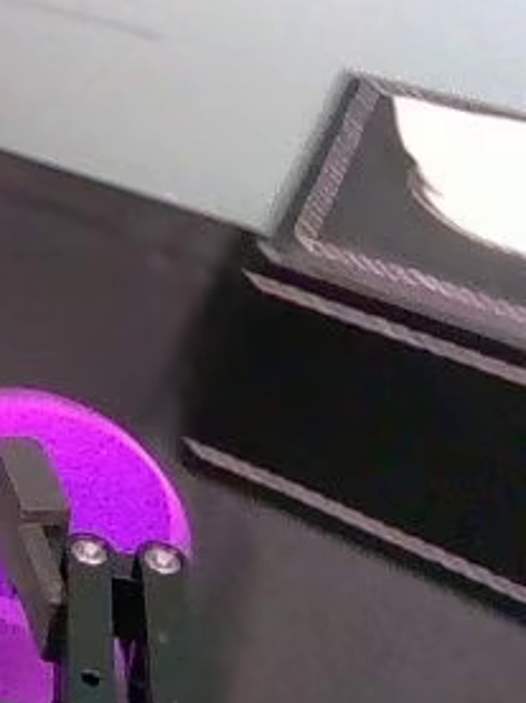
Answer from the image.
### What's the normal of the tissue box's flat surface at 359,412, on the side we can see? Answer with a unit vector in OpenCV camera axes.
[-0.25, 0.60, -0.76]

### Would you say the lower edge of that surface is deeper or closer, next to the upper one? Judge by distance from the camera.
Deeper.

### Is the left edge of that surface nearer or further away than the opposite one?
Further away.

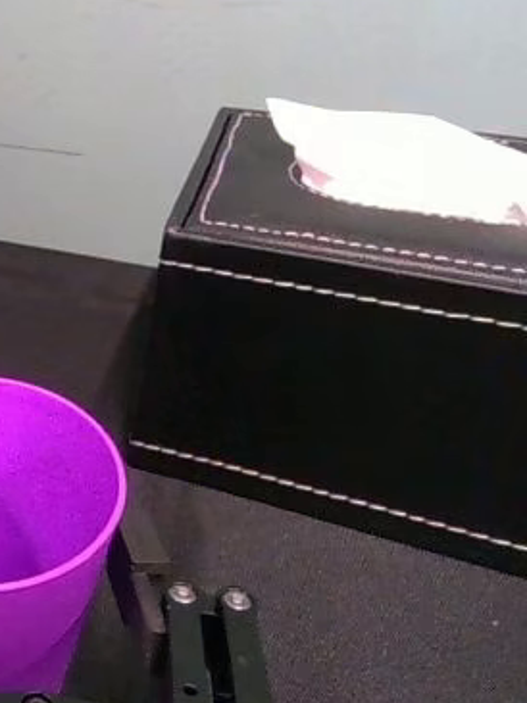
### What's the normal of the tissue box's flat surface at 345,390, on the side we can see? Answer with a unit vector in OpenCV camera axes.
[-0.09, 0.55, -0.83]

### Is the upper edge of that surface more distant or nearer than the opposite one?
Nearer.

